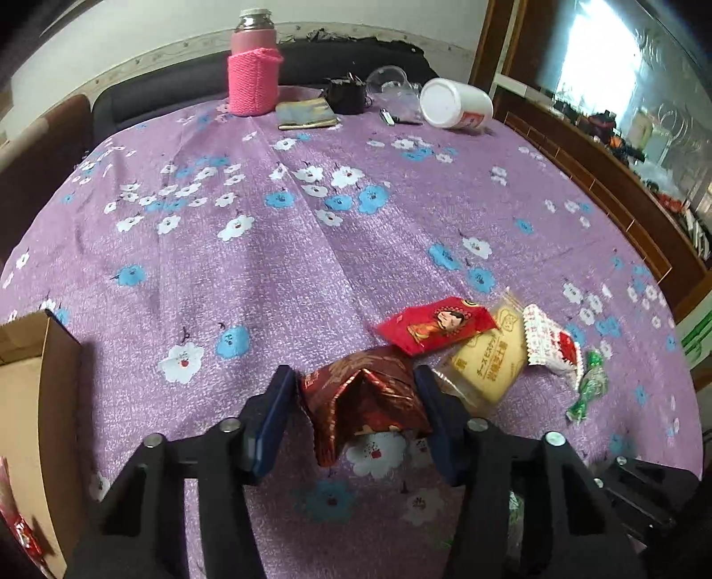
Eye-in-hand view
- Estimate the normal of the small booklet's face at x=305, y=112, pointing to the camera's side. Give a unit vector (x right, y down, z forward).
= [0.07, -0.53, -0.84]
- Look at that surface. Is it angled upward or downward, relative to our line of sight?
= Up
